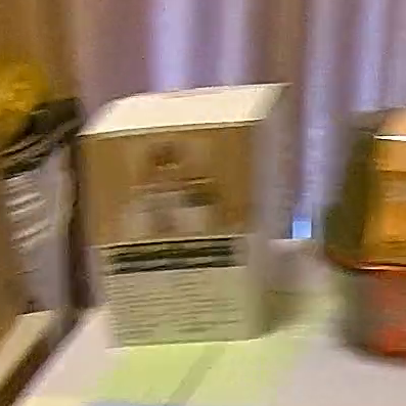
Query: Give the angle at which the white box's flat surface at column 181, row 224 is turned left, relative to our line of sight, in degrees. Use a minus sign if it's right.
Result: 14
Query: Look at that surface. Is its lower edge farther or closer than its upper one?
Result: farther
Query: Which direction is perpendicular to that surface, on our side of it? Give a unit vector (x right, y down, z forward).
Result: [-0.20, 0.34, -0.92]
